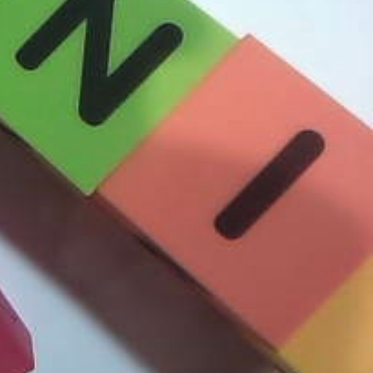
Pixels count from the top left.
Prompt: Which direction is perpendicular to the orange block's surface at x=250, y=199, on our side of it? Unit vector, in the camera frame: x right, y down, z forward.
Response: [0.18, -0.01, -0.98]

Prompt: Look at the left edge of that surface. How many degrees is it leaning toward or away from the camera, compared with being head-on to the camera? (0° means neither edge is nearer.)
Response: 14° toward

